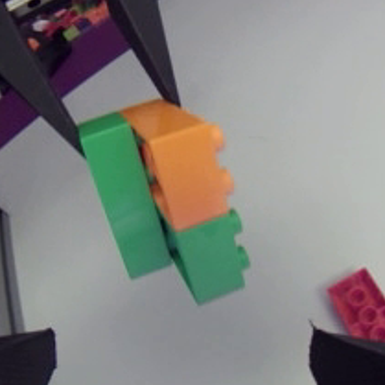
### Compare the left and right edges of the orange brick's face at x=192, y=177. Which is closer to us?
left

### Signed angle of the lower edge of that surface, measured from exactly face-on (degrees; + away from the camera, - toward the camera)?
19

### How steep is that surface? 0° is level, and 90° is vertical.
75 deg

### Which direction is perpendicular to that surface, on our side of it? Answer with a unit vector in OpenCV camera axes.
x=0.32, y=0.34, z=-0.88

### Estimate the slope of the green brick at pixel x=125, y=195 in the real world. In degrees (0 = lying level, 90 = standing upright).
61 deg

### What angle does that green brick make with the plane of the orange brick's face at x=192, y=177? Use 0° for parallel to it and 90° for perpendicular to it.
6 deg

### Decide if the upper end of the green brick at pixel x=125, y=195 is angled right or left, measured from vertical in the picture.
left

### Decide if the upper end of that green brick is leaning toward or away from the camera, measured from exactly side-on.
toward

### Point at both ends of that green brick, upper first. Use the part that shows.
x=98, y=118 and x=152, y=271

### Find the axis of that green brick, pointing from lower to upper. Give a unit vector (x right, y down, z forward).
x=-0.26, y=-0.91, z=-0.33

